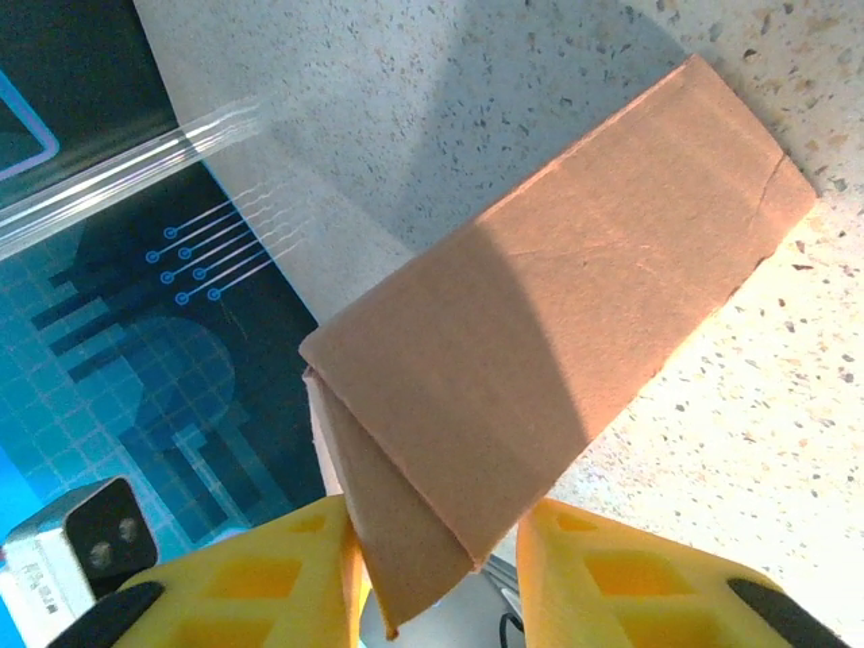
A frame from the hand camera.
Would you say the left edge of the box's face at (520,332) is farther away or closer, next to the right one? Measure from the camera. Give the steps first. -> Normal (right, down, forward): (0.20, -0.21, -0.96)
Result: closer
